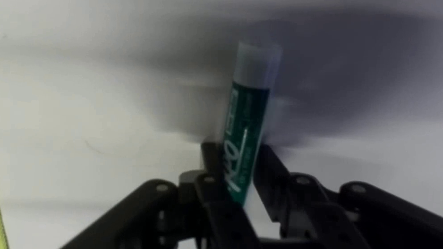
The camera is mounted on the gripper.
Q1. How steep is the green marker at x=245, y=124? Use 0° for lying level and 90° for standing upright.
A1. 6°.

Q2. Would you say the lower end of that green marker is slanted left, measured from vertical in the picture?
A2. Yes.

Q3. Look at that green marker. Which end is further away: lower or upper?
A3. The lower end.

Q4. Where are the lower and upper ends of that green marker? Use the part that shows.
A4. x=231, y=204 and x=259, y=43

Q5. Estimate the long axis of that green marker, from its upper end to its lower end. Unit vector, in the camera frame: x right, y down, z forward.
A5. (-0.13, 0.93, 0.35)

